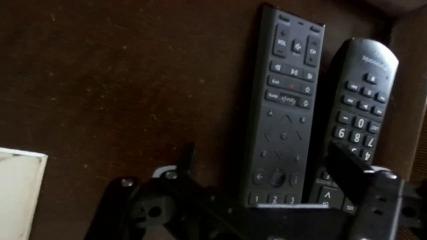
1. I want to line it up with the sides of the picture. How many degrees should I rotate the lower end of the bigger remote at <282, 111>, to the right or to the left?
Turn it 7 degrees to the right.
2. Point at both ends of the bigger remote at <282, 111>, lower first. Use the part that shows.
<269, 211> and <295, 5>
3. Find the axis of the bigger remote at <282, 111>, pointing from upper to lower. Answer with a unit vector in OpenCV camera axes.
(-0.14, 0.99, -0.04)
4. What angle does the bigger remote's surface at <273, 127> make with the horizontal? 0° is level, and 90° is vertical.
5 degrees.
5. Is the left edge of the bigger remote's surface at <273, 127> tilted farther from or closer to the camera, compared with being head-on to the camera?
Closer to the camera.
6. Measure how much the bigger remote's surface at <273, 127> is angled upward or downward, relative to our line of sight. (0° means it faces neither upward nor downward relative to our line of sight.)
2 degrees downward.
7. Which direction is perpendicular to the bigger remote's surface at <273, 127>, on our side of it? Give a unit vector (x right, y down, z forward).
(0.30, 0.00, -0.95)
